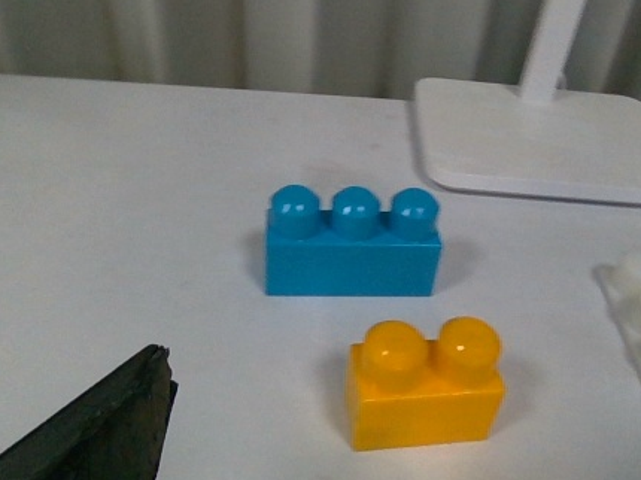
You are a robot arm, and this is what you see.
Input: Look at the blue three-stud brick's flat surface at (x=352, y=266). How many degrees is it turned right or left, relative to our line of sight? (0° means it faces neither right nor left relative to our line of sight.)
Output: 5° right
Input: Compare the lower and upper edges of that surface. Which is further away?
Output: the lower edge
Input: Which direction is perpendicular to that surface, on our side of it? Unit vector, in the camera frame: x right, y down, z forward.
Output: (0.03, 0.63, -0.77)
